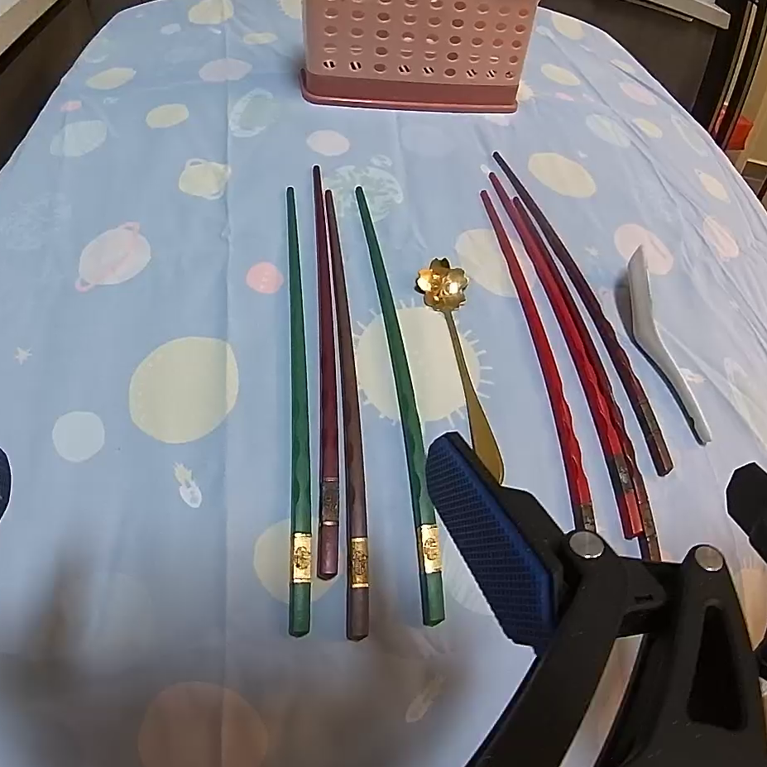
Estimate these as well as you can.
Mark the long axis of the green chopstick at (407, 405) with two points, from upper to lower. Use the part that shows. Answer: (357, 187) and (434, 625)
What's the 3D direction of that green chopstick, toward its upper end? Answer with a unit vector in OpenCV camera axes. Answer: (-0.16, -0.86, 0.48)
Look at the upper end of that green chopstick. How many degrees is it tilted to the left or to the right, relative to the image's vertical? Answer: left by 10 degrees
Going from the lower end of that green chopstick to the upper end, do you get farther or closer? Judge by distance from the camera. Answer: farther
